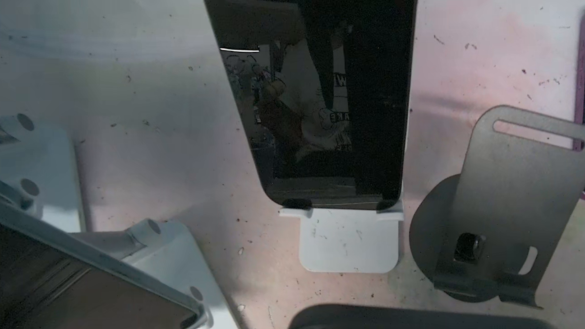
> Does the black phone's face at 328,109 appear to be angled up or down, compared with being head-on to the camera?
down
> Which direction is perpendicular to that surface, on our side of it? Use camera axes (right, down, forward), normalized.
[-0.16, 0.53, -0.83]
